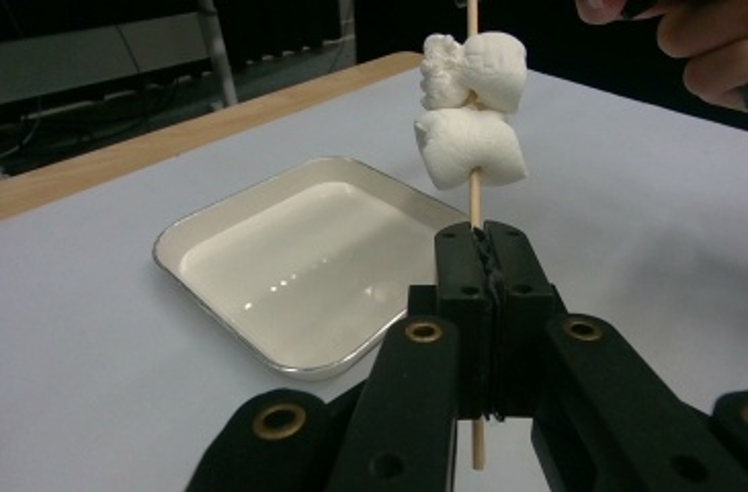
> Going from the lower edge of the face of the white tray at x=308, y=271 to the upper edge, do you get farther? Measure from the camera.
yes
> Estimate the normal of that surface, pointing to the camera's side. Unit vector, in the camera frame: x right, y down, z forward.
x=-0.04, y=-0.76, z=-0.65
